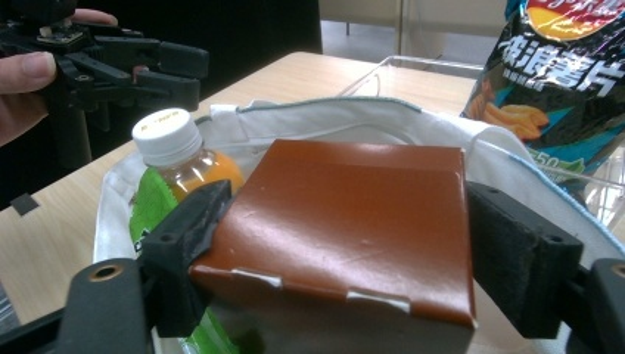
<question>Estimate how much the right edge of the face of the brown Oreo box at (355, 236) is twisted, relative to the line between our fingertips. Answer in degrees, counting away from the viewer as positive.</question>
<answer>-6</answer>
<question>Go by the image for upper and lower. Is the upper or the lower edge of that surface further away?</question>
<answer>The upper edge.</answer>
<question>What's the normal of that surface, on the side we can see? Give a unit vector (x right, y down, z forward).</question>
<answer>(-0.10, -0.79, -0.61)</answer>
